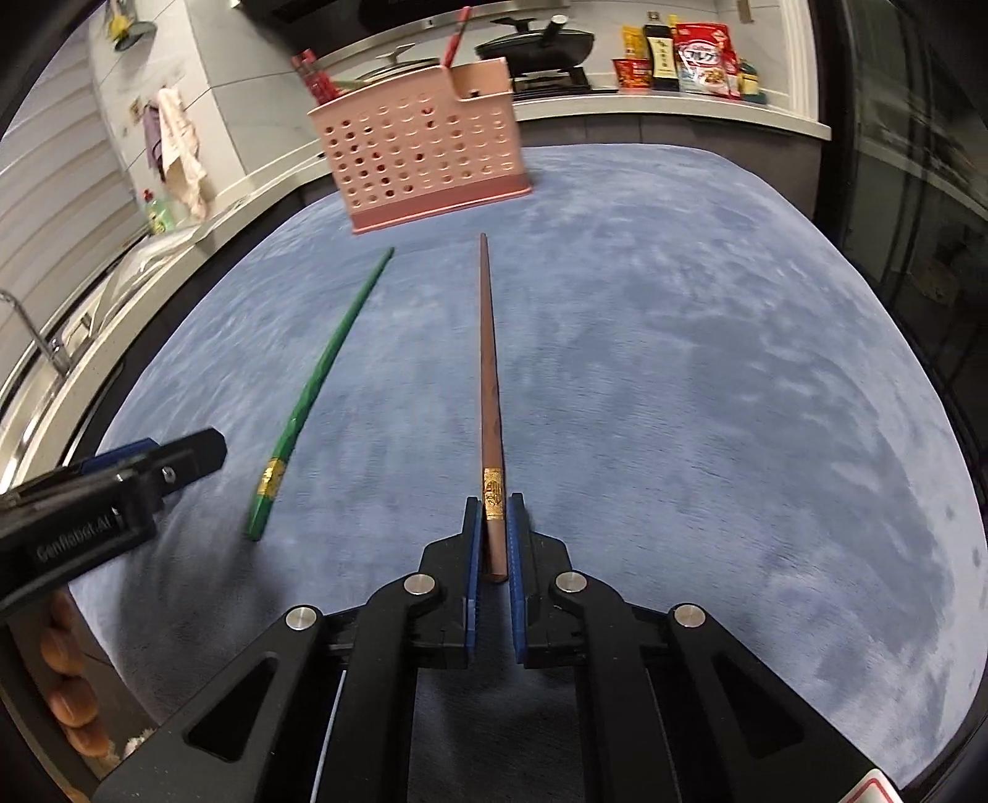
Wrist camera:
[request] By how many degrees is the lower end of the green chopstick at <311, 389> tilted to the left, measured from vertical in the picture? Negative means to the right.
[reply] 26
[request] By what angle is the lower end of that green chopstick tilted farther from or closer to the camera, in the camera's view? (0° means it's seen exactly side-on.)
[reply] 42 degrees closer to the camera
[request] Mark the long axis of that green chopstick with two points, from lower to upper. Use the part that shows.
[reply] <249, 539> and <393, 247>
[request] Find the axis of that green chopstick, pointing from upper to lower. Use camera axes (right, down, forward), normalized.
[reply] (-0.09, 0.75, -0.65)
